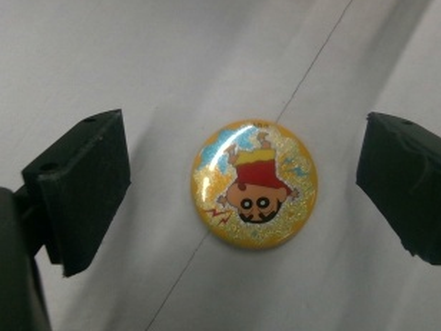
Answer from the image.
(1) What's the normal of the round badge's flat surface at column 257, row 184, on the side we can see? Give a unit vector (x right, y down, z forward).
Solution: (0.02, -0.09, -1.00)
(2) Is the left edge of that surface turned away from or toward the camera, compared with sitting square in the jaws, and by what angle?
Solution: Toward by 2°.
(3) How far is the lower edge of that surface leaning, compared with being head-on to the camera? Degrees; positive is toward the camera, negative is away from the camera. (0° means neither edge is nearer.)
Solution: 2
